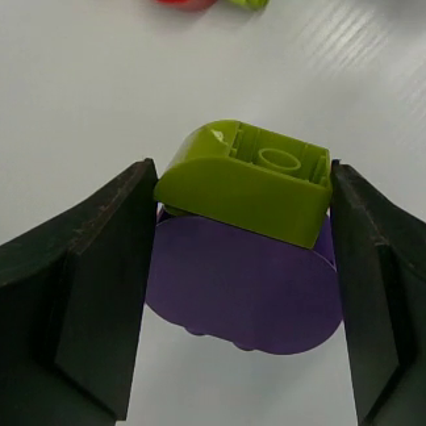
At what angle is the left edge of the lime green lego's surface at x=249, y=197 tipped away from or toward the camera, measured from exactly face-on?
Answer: 7° away
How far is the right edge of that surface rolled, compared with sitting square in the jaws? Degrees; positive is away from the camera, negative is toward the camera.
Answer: -5
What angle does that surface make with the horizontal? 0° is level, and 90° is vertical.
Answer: 10°
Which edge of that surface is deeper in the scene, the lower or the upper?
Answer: Lower
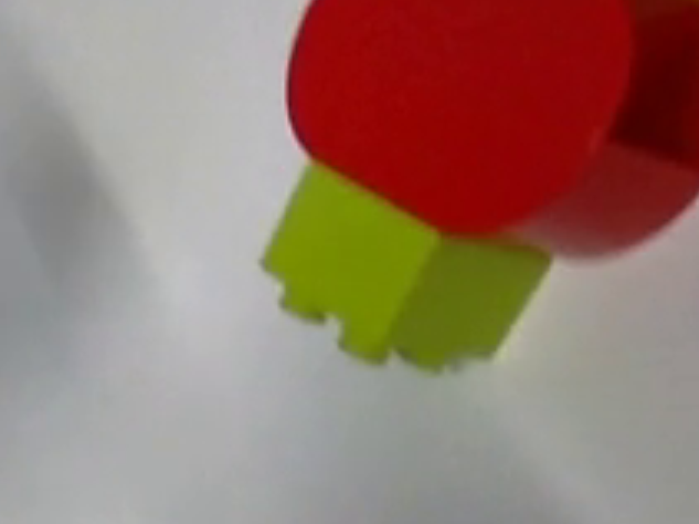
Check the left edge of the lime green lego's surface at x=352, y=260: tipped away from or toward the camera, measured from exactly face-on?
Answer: Away
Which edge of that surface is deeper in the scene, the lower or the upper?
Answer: Upper
